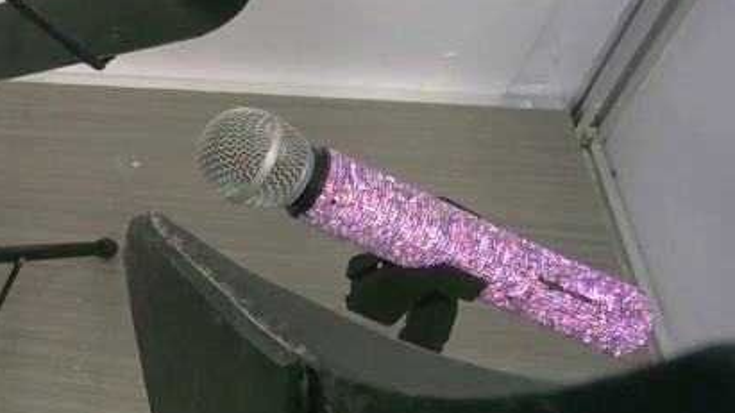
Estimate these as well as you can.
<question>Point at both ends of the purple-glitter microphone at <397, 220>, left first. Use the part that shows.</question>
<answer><201, 138> and <653, 327></answer>
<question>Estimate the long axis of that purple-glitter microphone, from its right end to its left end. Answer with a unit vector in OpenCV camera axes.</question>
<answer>x=-0.81, y=-0.36, z=-0.47</answer>
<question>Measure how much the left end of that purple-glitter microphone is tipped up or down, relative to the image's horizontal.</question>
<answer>up by 23°</answer>
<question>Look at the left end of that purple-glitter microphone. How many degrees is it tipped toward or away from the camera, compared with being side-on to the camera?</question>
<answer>toward the camera by 32°</answer>
